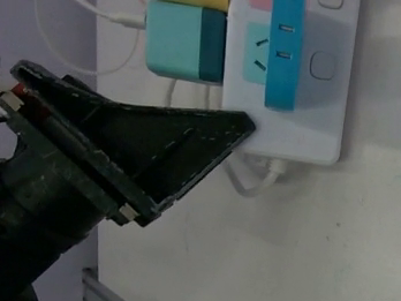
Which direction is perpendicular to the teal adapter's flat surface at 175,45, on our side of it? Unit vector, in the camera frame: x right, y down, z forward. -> (-0.39, 0.07, -0.92)
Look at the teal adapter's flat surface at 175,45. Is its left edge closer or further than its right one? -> further
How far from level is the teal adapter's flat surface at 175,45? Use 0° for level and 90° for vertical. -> 39 degrees
